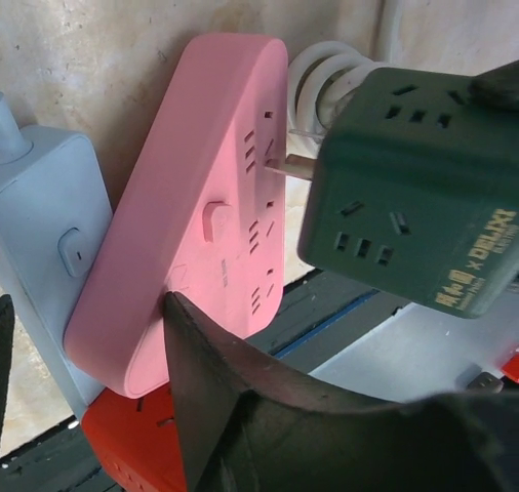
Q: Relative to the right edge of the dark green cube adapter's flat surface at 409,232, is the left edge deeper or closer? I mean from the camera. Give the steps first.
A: Normal (right, down, forward): (-0.40, 0.59, -0.71)
Result: Deeper.
